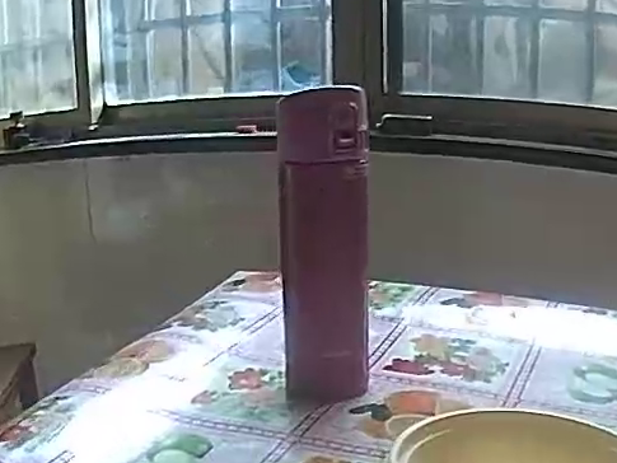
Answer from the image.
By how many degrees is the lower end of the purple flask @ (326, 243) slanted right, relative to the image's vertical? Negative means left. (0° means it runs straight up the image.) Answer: -1
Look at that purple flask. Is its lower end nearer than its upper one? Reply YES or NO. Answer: NO
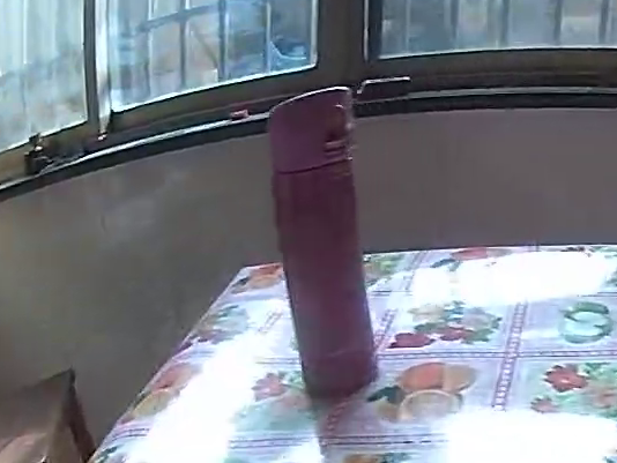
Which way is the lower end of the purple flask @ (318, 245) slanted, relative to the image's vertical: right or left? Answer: Right
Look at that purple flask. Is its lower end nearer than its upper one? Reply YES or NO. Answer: NO
